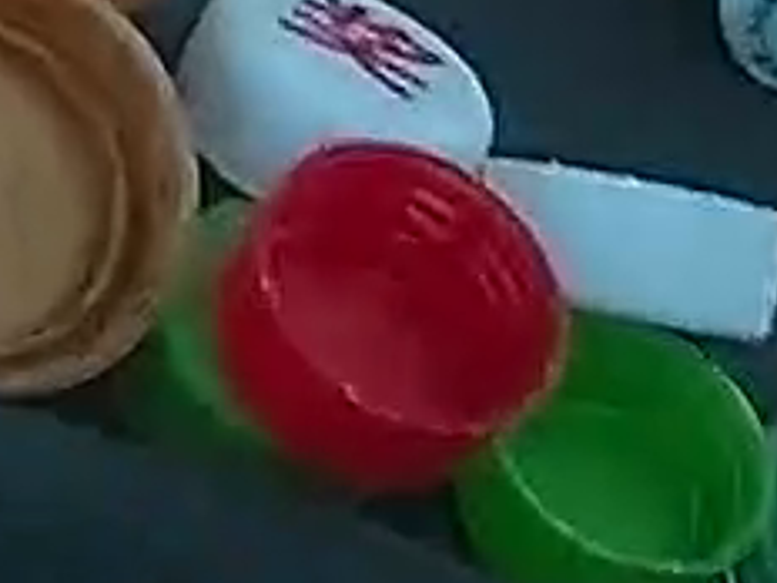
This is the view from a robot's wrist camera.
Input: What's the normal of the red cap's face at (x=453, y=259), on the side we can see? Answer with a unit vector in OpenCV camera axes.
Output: [0.40, -0.34, -0.85]
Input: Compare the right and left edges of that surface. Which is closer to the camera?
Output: left
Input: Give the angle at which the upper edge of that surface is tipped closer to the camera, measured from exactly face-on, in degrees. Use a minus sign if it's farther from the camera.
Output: -23
